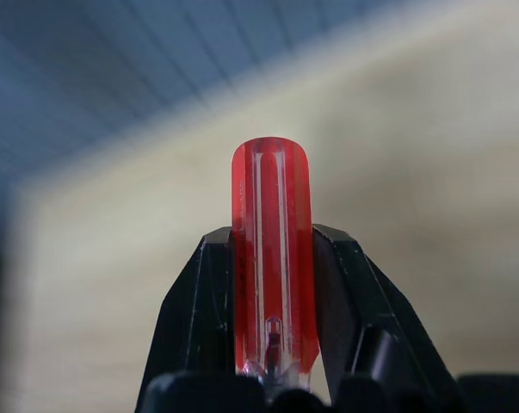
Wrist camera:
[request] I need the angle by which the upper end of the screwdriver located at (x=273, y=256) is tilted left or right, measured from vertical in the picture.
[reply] Left by 2 degrees.
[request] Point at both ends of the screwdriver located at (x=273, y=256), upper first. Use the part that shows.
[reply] (x=270, y=137) and (x=277, y=386)
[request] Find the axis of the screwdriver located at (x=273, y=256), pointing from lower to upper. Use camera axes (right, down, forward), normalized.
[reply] x=-0.02, y=-0.96, z=0.26
